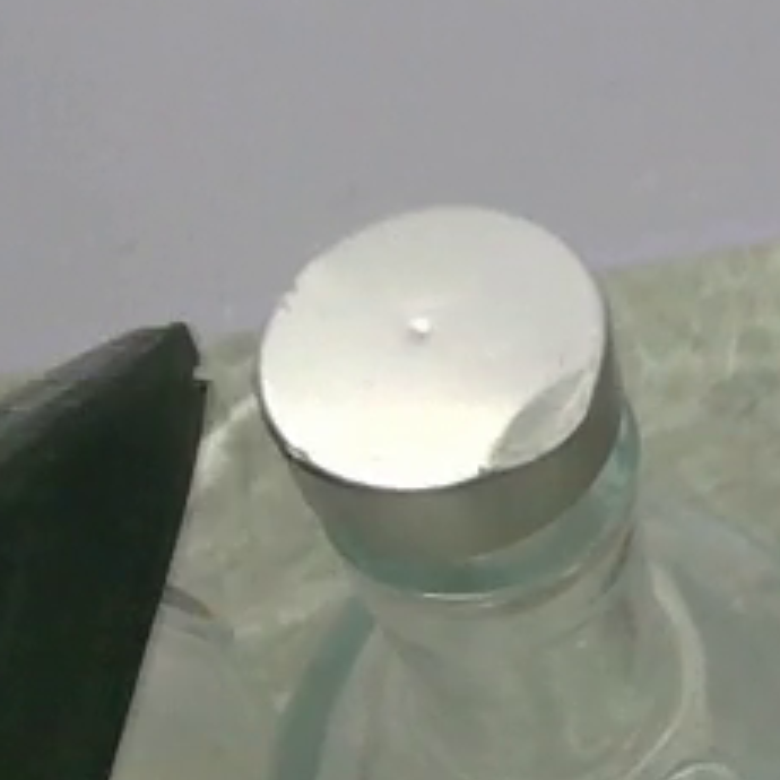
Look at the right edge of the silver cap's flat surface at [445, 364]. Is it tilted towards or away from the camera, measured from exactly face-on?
towards the camera

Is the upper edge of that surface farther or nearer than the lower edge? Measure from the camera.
farther

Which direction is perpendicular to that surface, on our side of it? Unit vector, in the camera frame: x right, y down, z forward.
(-0.26, -0.48, -0.84)

